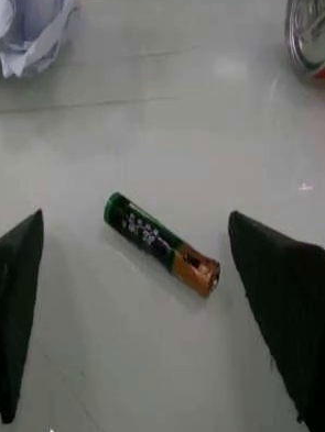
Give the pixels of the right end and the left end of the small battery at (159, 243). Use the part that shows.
(215, 286) and (106, 202)

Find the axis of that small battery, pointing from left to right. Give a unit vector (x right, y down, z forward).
x=0.83, y=0.46, z=-0.32

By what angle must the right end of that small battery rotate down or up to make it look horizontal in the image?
turn it 38 degrees up

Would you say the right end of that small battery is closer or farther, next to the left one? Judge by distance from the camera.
closer

